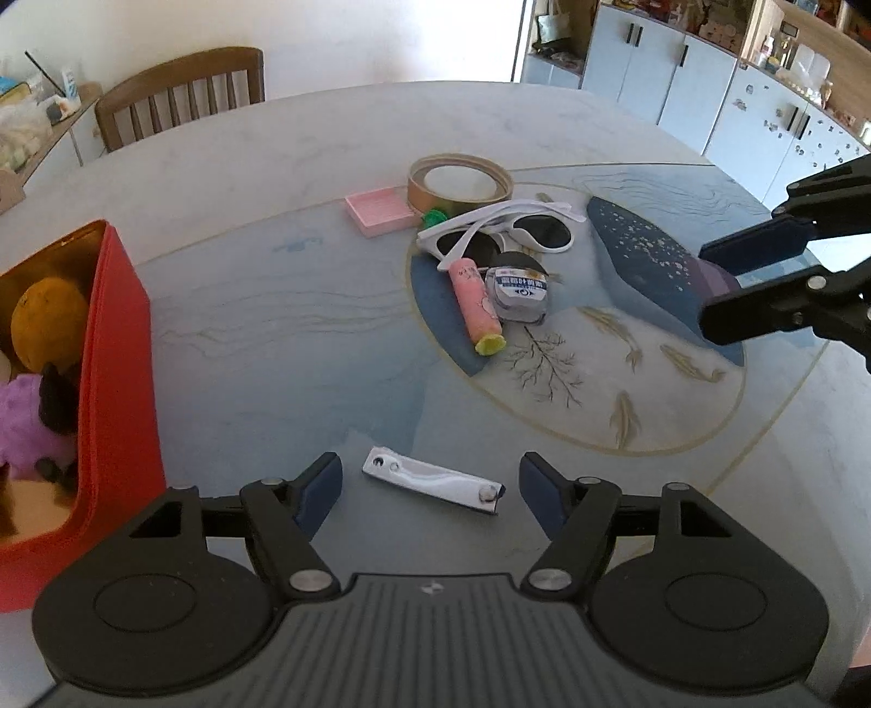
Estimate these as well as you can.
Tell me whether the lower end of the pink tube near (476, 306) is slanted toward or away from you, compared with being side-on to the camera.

Toward

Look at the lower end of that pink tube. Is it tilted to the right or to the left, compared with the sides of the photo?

Right

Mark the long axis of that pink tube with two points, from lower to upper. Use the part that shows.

(492, 354) and (459, 259)

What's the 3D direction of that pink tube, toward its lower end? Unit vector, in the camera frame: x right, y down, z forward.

(0.21, 0.83, -0.52)

